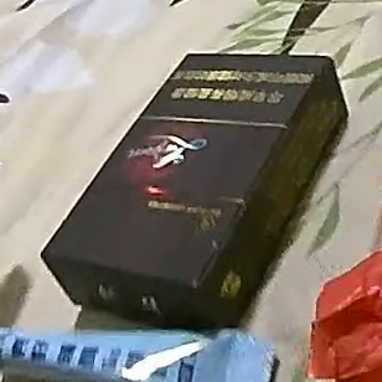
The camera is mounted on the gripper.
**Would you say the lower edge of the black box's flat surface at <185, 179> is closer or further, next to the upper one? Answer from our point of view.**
closer

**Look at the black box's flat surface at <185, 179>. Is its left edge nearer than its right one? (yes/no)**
no

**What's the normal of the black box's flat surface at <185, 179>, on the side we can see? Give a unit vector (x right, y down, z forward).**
x=-0.37, y=-0.69, z=-0.62

